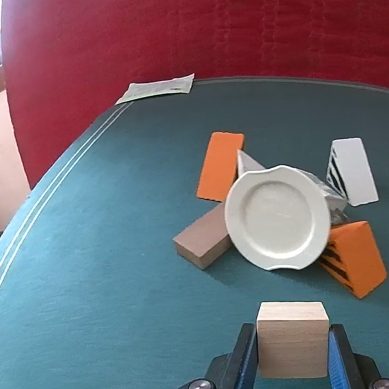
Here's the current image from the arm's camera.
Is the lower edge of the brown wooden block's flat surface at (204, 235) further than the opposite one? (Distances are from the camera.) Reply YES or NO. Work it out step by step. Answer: Normal (right, down, forward): [-0.14, -0.78, -0.61]
Result: NO
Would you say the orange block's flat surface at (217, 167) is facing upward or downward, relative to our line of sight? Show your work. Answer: Normal (right, down, forward): [-0.46, -0.18, -0.87]
Result: Up.
